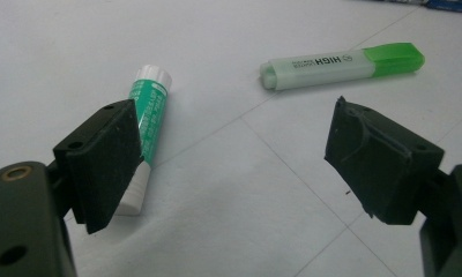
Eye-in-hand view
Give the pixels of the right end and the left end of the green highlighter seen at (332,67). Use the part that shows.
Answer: (424,54) and (260,77)
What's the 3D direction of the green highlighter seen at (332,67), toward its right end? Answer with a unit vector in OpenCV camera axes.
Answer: x=0.98, y=-0.16, z=0.12
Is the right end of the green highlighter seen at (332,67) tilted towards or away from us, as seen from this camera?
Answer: away from us
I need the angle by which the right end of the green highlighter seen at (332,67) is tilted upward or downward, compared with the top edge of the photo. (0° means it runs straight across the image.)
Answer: upward by 8°
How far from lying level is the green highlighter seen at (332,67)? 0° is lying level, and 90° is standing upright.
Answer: 0°
